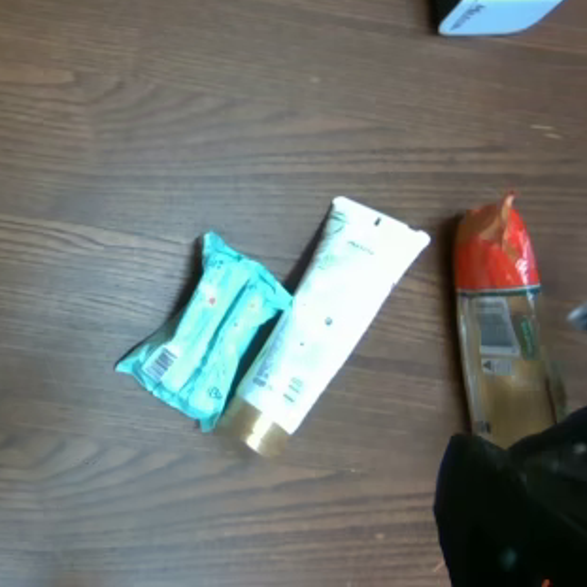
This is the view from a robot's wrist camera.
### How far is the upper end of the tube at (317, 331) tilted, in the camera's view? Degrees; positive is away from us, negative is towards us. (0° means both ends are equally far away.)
19

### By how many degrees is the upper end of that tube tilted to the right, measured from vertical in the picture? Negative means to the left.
32

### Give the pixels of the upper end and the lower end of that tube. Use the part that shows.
(390, 216) and (246, 444)

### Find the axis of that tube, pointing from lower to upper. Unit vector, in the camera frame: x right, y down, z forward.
x=0.50, y=-0.79, z=0.35

